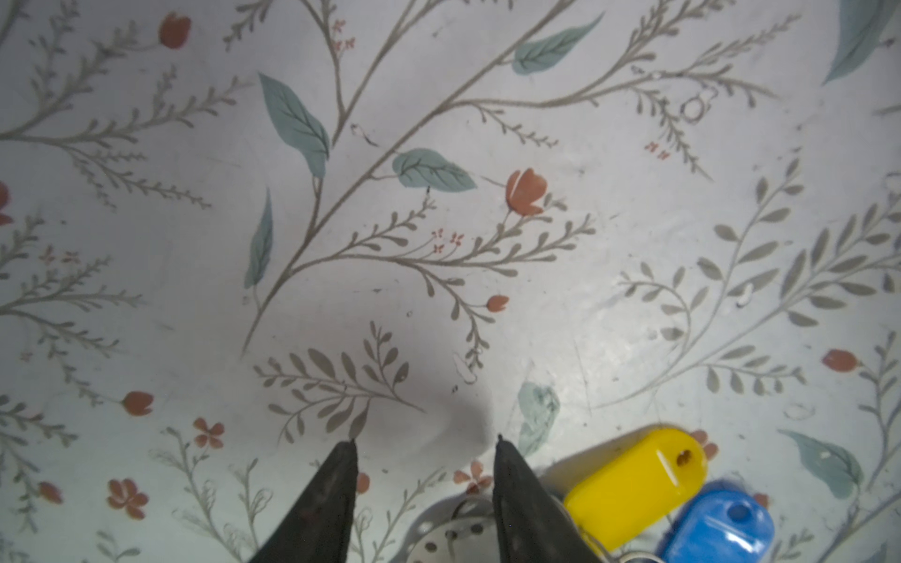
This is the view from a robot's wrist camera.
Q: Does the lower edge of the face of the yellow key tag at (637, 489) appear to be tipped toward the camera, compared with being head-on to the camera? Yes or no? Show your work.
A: Normal (right, down, forward): x=0.07, y=0.09, z=-0.99
Result: No
